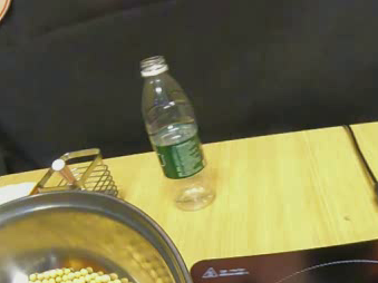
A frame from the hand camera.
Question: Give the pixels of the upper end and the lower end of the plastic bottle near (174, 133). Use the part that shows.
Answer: (152, 57) and (197, 208)

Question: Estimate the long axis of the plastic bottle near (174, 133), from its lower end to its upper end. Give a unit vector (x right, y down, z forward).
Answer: x=-0.23, y=-0.92, z=-0.31

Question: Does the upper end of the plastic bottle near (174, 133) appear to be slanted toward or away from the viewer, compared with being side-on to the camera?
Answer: Toward.

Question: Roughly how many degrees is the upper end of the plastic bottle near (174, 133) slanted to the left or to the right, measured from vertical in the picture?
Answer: 16° left.

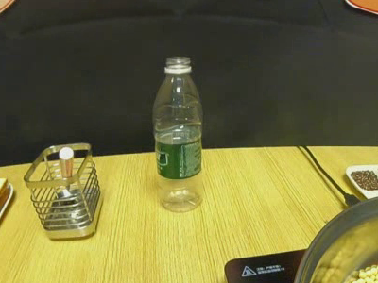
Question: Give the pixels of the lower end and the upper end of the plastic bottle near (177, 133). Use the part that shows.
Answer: (181, 210) and (179, 56)

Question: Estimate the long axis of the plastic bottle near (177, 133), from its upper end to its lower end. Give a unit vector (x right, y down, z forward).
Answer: x=0.01, y=0.96, z=0.27

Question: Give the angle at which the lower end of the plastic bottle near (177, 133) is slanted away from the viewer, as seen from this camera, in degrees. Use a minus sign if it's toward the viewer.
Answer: 15

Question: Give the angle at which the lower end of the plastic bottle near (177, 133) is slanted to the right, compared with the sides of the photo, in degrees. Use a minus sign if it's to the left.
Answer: 1

